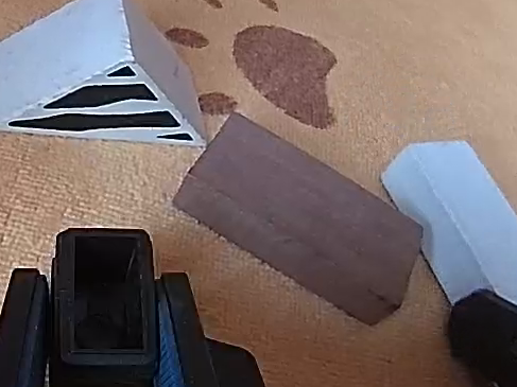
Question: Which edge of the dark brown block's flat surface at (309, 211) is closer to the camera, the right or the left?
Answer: Left

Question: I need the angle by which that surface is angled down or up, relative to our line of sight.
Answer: Up by 35°

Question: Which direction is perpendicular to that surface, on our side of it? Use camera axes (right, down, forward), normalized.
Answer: [0.36, -0.54, -0.76]

